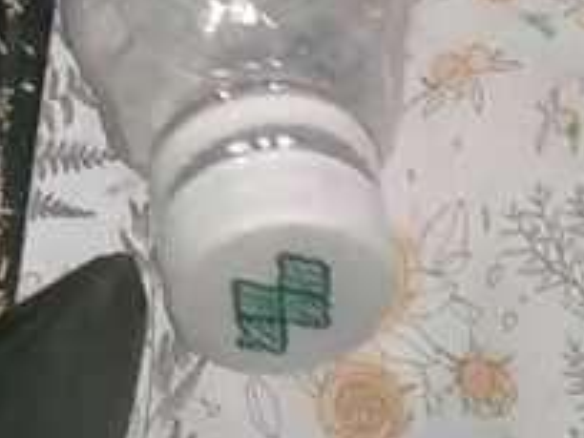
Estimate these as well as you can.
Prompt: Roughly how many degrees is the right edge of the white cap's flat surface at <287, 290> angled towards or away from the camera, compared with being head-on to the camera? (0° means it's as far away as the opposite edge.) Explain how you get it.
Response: Normal (right, down, forward): x=0.12, y=0.64, z=-0.76
Result: 9° away

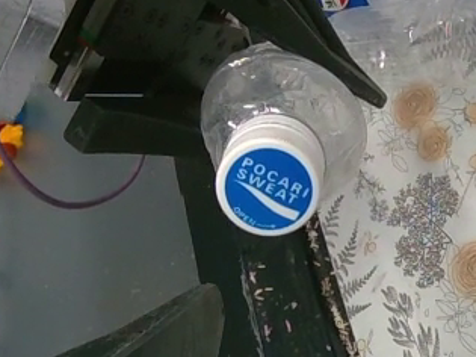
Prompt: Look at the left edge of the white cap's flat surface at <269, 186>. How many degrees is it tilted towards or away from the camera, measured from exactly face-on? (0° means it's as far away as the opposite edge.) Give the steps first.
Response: Normal (right, down, forward): x=-0.16, y=0.27, z=-0.95
Result: 7° away

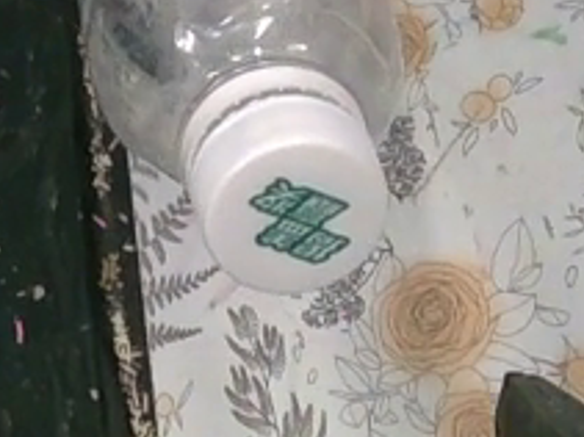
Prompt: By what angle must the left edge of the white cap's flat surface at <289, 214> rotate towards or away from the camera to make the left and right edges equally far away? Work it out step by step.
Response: Normal (right, down, forward): x=0.15, y=0.51, z=-0.85
Result: turn it 10° away from the camera

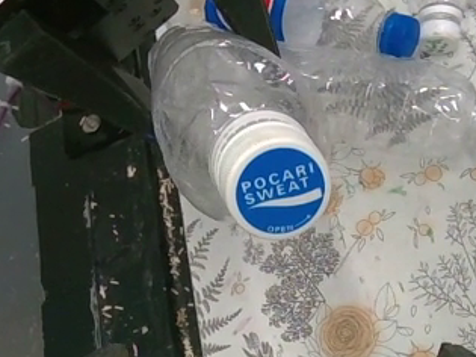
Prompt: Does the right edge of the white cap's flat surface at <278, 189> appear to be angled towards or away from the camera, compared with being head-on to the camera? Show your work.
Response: Normal (right, down, forward): x=0.11, y=0.27, z=-0.96
Result: away

